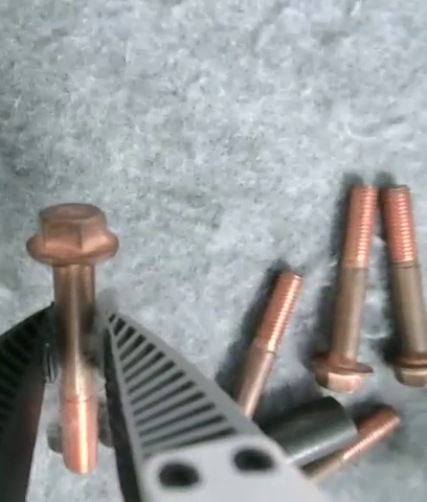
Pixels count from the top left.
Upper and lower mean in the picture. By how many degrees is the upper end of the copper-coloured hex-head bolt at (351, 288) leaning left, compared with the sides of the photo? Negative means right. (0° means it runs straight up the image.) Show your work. Ends: upper (365, 184); lower (338, 392)
Result: -7
